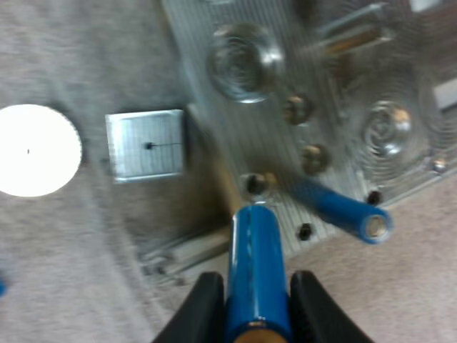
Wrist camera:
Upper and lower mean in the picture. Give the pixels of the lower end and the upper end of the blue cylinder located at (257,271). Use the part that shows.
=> (259,342) and (255,206)
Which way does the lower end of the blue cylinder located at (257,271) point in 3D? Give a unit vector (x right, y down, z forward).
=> x=-0.05, y=0.33, z=-0.94
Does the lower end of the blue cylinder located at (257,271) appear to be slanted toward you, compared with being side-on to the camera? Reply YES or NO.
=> YES
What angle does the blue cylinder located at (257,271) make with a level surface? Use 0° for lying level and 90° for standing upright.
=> 70°.
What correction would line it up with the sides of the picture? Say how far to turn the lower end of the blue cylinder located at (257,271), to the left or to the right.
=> Turn it 2° to the left.
